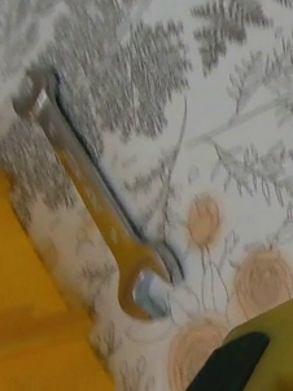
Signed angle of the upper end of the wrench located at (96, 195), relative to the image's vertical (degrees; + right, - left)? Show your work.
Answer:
Ends: upper (21, 72); lower (168, 312)
Result: -31
